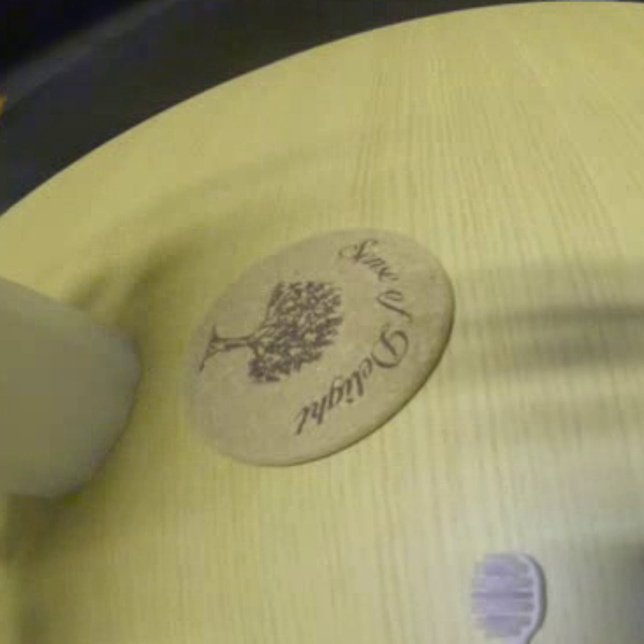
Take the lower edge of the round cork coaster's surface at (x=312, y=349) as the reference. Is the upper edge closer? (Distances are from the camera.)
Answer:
no
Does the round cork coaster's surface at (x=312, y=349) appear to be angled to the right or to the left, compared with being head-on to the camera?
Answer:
left
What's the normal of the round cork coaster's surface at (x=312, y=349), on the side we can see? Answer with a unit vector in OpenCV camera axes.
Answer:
[-0.43, -0.53, -0.73]
